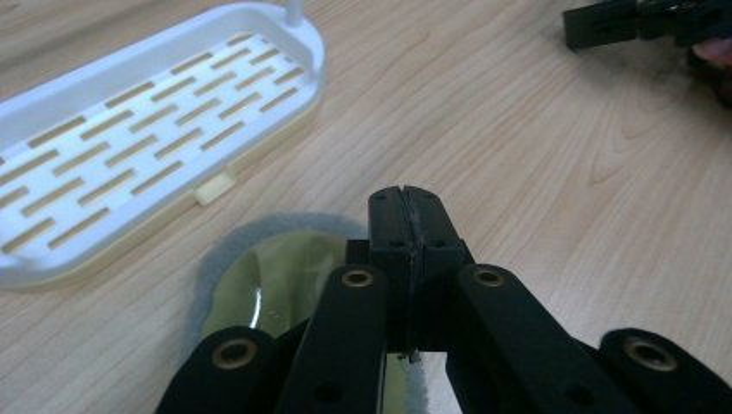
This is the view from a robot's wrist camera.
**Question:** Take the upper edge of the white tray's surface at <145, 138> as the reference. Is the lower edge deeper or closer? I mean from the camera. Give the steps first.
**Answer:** Normal (right, down, forward): x=0.15, y=-0.44, z=-0.89
Result: Closer.

